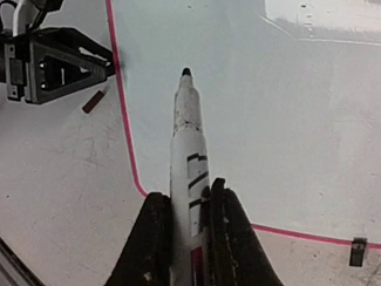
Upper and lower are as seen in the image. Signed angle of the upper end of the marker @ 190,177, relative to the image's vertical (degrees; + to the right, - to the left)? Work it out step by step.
Ends: upper 189,68; lower 190,285
Result: 0

